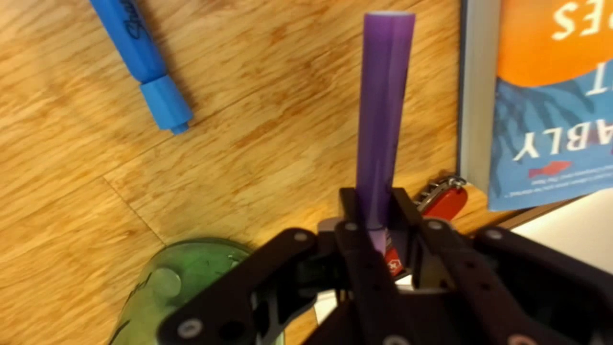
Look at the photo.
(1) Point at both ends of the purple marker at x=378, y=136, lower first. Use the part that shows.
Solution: x=369, y=251 and x=388, y=11
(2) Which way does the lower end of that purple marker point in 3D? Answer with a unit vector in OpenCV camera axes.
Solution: x=0.04, y=0.85, z=0.52
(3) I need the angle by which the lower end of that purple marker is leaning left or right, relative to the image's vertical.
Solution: Left by 4 degrees.
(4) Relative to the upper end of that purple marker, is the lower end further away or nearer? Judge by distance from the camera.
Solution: Further away.
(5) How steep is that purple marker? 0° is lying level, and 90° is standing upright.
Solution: 5 degrees.
